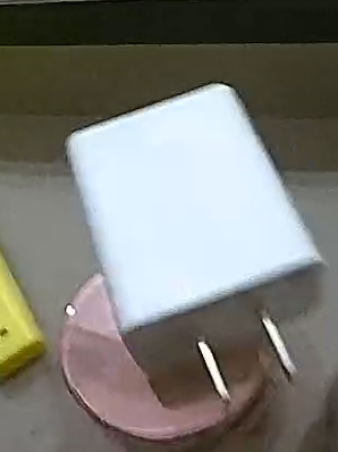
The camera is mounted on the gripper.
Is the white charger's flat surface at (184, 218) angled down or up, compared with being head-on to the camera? Up.
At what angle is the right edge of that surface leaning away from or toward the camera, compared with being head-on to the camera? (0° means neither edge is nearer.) Toward by 13 deg.
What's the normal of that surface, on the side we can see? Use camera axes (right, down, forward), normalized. [-0.20, -0.53, -0.82]
